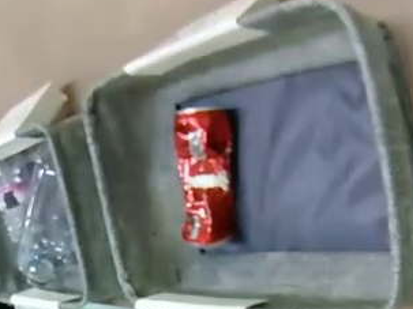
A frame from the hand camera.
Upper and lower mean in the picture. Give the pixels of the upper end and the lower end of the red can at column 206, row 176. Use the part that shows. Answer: column 197, row 108 and column 214, row 245
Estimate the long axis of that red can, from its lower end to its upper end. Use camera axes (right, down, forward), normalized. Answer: x=-0.11, y=-0.99, z=-0.04
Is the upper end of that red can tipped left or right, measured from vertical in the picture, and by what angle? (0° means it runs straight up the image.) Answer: 7° left
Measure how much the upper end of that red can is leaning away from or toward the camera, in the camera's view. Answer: 5° toward the camera
